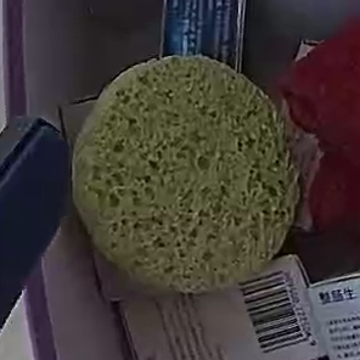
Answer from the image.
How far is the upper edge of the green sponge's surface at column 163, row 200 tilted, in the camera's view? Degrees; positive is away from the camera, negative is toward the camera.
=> -3
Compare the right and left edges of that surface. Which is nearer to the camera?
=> The left edge.
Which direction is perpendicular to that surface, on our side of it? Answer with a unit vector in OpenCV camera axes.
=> [0.35, 0.03, -0.94]
